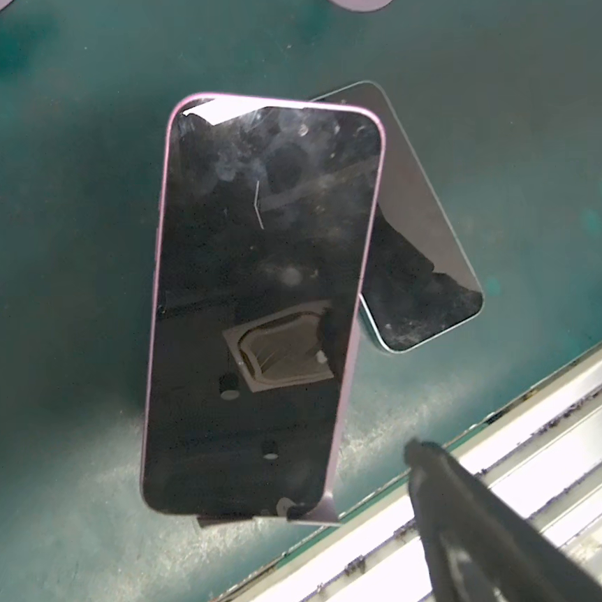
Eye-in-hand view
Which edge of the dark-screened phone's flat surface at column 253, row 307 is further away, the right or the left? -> right
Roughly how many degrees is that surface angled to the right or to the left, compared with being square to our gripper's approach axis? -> 3° right
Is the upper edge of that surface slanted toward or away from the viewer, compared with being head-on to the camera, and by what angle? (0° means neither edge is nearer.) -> 25° toward
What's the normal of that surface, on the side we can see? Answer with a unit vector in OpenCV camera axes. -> x=0.30, y=0.39, z=-0.87
